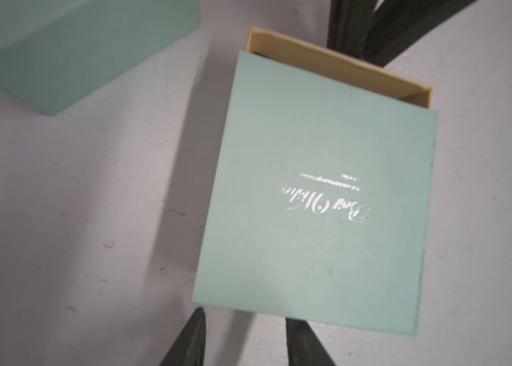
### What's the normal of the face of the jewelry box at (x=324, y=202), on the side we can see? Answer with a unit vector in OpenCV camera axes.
x=0.27, y=-0.09, z=-0.96

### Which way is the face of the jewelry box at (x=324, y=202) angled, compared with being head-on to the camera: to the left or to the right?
to the right

